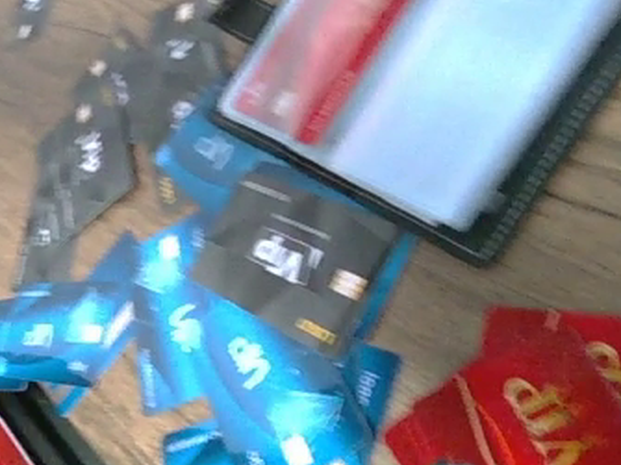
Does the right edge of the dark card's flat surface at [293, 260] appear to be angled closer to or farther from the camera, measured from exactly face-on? closer
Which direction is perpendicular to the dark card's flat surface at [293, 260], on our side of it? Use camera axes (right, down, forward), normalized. [-0.51, -0.36, -0.78]
